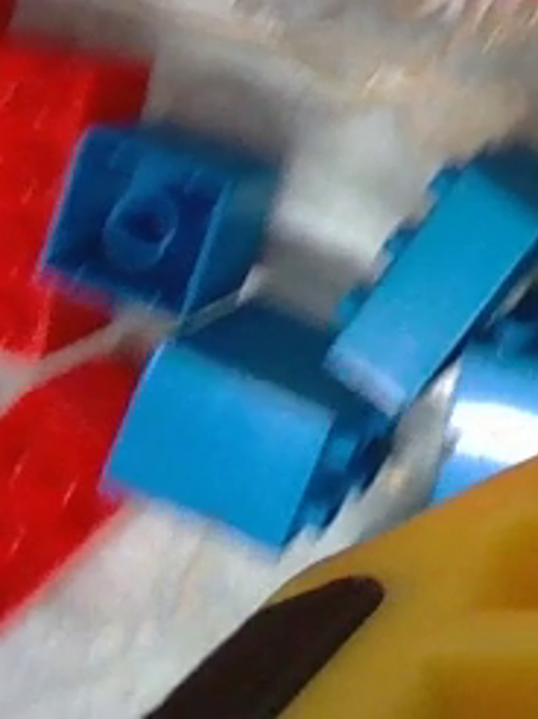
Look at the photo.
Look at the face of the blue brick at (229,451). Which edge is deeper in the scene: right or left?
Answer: the left edge
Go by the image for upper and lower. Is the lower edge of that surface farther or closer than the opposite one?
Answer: farther
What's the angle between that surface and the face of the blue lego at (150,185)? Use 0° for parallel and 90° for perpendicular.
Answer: 3 degrees
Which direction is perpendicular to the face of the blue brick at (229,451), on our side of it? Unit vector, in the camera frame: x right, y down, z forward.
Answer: [-0.50, 0.33, -0.81]
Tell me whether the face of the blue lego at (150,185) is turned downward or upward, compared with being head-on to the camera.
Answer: downward
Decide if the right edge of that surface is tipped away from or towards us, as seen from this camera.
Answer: towards us
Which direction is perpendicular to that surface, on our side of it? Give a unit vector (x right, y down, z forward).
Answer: [-0.54, 0.29, -0.79]
